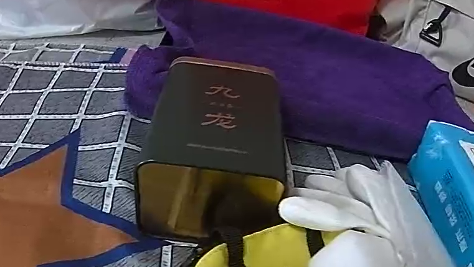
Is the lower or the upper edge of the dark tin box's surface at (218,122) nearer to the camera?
lower
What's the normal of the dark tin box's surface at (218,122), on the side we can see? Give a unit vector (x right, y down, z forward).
x=0.16, y=-0.78, z=-0.60
